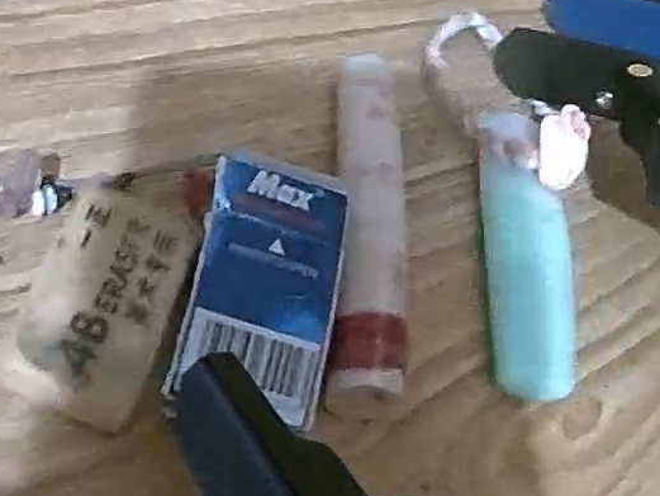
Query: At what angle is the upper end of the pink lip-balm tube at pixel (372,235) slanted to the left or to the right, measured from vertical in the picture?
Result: 0°
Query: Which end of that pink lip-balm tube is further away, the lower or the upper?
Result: upper
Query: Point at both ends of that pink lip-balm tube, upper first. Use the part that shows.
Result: (365,55) and (363,415)
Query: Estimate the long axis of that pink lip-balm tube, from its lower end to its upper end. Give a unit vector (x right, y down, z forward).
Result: [0.03, -0.81, 0.59]
